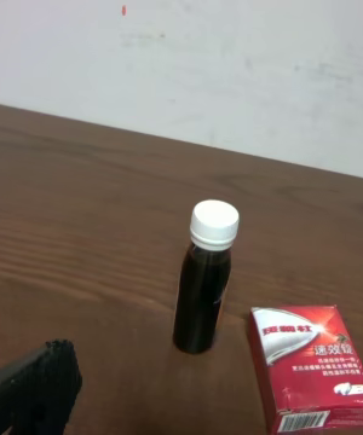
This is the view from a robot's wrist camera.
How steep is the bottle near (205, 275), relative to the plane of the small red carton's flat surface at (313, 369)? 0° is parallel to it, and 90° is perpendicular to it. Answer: 84°
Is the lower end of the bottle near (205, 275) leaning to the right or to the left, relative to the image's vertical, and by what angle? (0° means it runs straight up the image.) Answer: to the left by 11°
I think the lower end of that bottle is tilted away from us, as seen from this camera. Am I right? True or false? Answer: true
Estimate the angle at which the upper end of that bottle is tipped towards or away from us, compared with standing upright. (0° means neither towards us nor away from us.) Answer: away from us by 2°
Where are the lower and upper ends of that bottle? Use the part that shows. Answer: (190, 353) and (220, 201)
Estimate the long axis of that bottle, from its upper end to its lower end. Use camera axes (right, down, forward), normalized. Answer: x=-0.11, y=0.83, z=0.54
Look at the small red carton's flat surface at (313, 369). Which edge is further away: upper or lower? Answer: the upper edge
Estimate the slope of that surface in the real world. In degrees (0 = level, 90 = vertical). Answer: 4°
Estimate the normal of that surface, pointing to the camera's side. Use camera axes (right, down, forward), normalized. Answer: x=0.03, y=-0.81, z=-0.59
